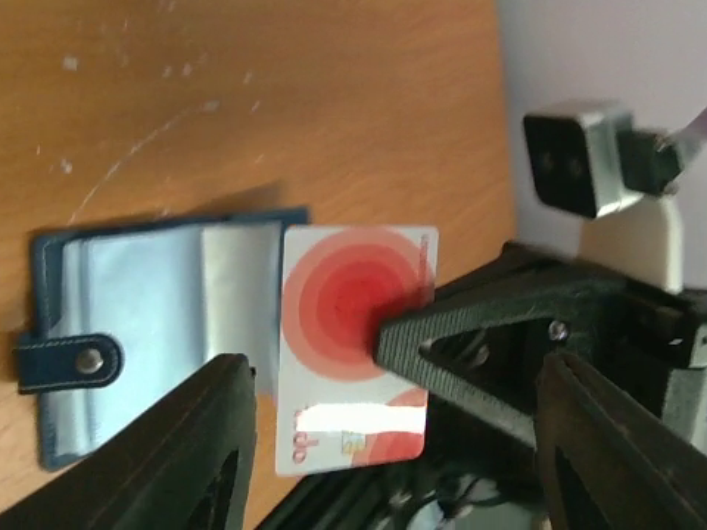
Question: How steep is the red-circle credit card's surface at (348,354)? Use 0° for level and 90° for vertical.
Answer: 41°

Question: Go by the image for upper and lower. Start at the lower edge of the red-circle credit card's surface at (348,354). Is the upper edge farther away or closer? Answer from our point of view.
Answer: Closer

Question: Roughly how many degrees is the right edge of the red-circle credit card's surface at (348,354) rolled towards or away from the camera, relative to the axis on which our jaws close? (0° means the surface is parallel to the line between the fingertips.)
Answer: 18° away

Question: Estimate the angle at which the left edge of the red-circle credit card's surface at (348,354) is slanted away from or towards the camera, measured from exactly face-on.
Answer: 14° towards

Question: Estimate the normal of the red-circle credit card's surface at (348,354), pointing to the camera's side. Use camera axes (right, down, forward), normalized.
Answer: x=0.24, y=0.23, z=-0.94

